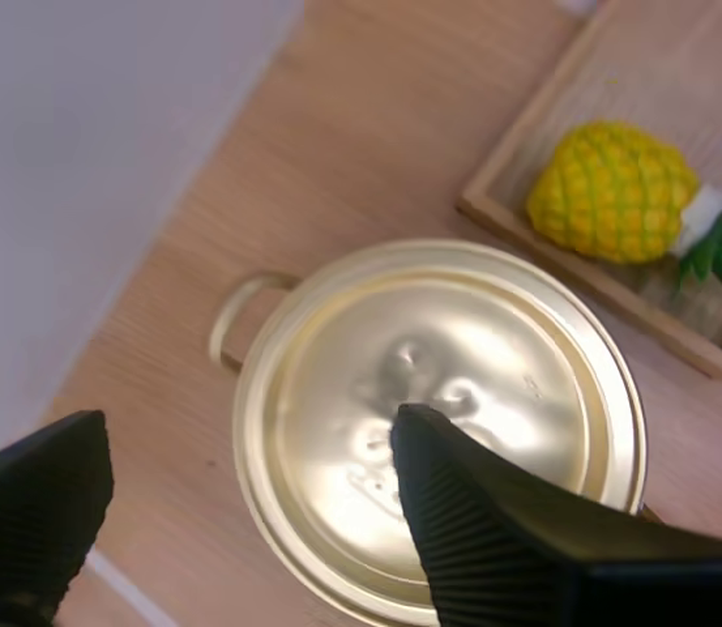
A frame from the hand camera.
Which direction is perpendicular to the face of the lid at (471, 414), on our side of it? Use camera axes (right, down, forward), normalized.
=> [-0.13, -0.02, -0.99]
